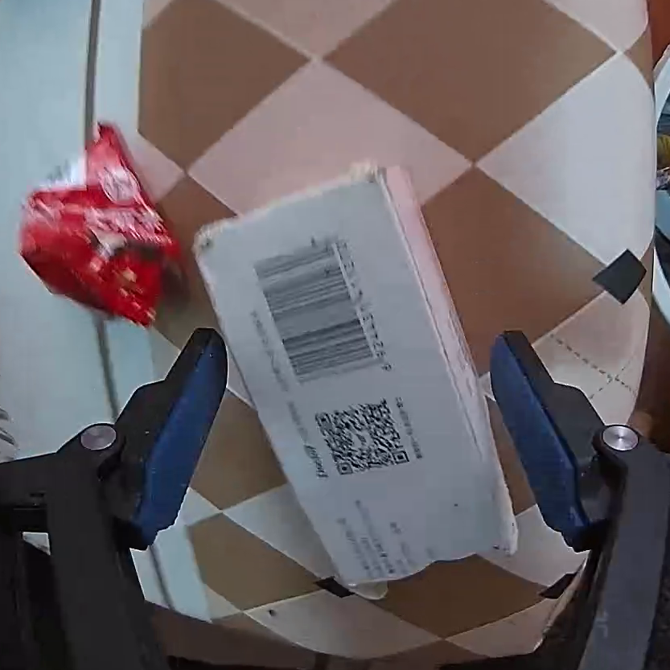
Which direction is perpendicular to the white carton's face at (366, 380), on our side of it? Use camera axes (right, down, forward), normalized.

(-0.17, 0.23, -0.96)

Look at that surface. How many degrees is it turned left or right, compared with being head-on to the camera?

7 deg left

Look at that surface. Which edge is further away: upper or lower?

lower

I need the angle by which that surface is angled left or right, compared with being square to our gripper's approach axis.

8 deg left

